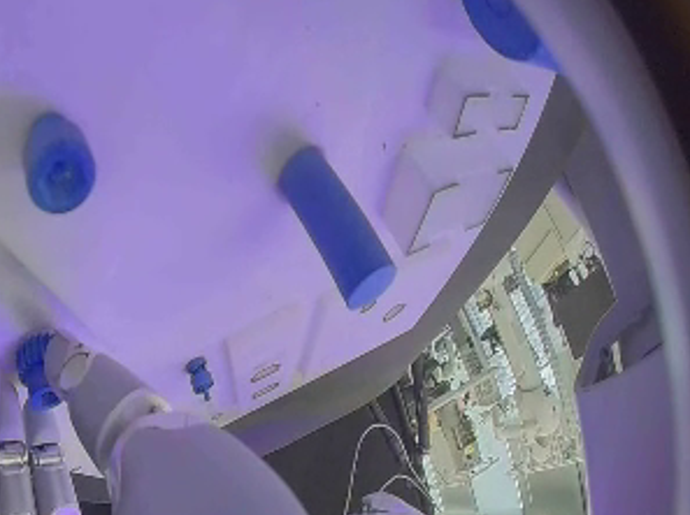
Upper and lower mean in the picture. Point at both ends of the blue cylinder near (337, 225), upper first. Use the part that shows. (290, 157) and (377, 298)
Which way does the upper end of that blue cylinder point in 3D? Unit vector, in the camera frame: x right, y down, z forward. (-0.53, -0.77, 0.37)
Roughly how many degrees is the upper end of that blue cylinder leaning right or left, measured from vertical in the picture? Left by 31 deg.
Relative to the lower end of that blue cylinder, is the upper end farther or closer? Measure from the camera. Farther.
